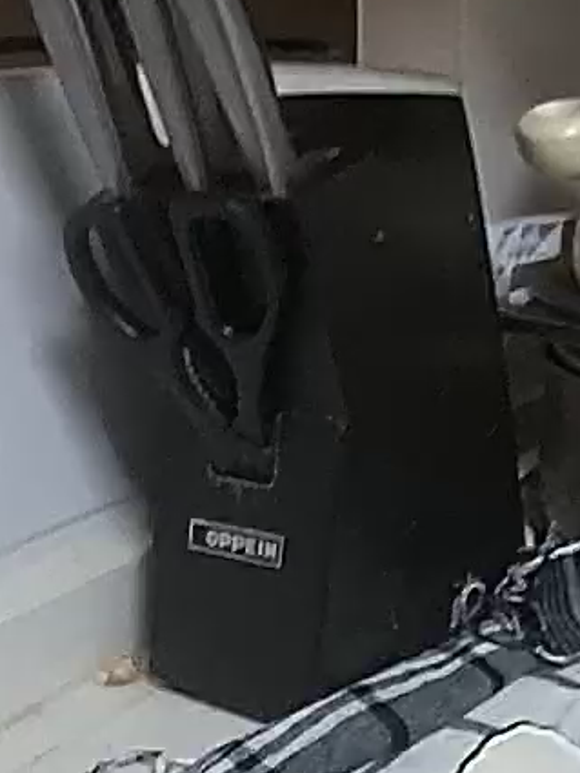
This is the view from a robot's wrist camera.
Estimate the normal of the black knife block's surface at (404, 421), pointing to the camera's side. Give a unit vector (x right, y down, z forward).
(0.77, 0.14, -0.62)
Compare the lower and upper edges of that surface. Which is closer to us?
upper
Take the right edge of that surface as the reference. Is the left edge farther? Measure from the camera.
nope
